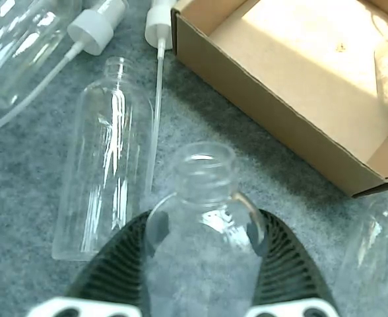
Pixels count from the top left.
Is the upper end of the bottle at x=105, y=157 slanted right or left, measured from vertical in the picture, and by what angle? right by 10 degrees
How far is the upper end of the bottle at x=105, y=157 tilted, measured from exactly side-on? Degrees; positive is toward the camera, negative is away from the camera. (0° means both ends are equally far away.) -18
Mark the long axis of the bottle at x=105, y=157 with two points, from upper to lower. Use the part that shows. x=123, y=58 and x=86, y=261
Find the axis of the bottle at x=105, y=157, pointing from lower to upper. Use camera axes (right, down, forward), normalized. (0.08, -0.95, 0.32)
